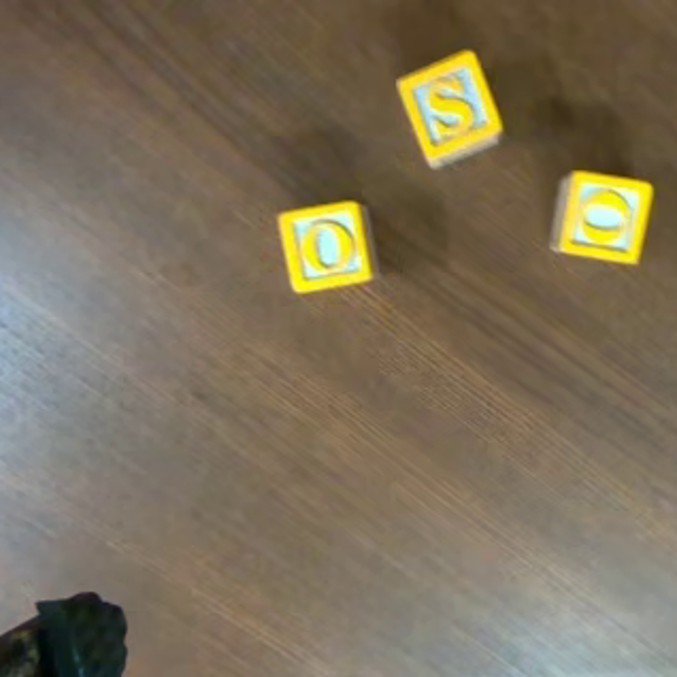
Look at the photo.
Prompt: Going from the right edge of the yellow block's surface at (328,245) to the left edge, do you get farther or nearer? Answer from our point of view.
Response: farther

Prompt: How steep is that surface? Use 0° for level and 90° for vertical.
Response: 1 degree

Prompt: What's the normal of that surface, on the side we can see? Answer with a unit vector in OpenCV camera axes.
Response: x=-0.17, y=0.12, z=-0.98

